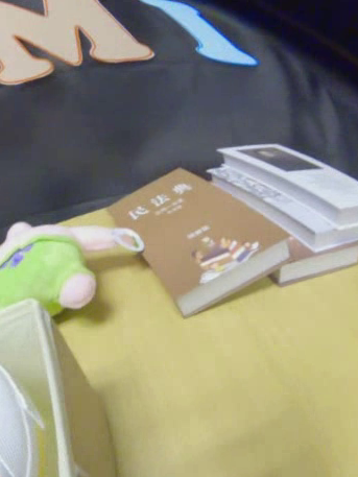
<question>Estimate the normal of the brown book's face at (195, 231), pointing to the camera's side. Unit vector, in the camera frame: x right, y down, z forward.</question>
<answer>[-0.35, -0.71, -0.61]</answer>
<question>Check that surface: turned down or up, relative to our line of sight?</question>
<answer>Up</answer>
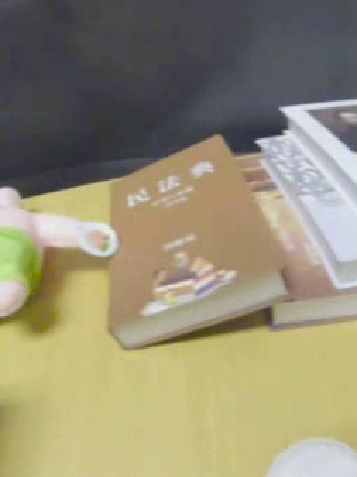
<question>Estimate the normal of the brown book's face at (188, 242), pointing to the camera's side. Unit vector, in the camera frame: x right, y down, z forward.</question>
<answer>[-0.43, -0.70, -0.58]</answer>
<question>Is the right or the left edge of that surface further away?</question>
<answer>Left</answer>
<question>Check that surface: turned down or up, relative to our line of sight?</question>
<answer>Up</answer>
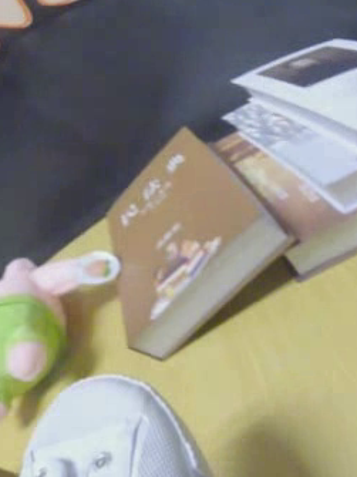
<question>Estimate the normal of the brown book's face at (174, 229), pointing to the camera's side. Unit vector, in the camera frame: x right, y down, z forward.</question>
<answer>[-0.77, -0.46, -0.44]</answer>
